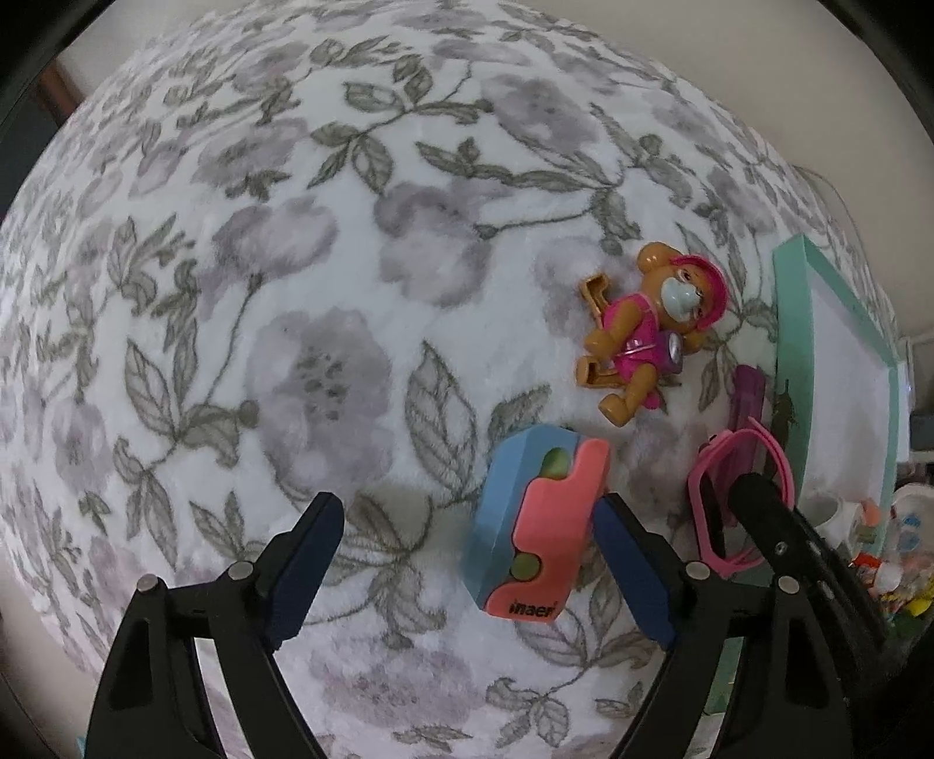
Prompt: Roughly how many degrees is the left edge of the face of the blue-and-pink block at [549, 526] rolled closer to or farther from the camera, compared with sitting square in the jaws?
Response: 1° farther.

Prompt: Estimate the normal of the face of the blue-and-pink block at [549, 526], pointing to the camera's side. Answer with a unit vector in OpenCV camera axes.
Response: x=0.01, y=-0.21, z=-0.98

